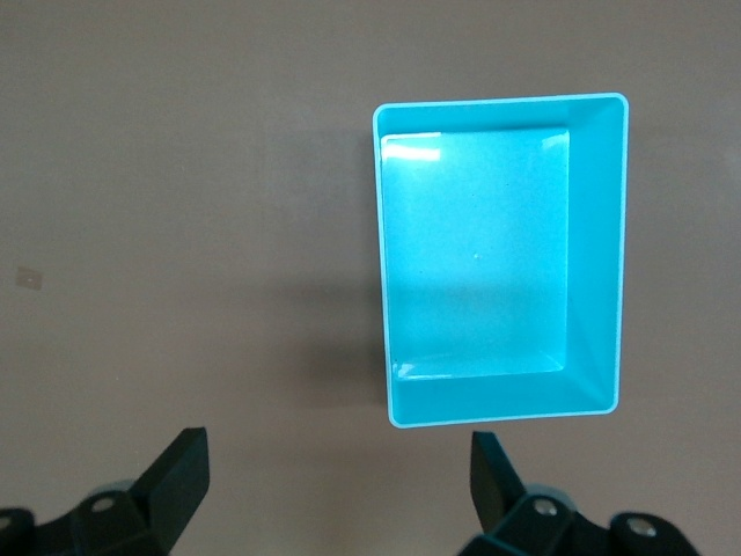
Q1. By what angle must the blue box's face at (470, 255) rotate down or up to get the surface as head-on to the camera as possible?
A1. Turn it 5° up.

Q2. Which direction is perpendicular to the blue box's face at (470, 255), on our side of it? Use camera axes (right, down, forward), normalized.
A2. [0.02, 0.14, -0.99]

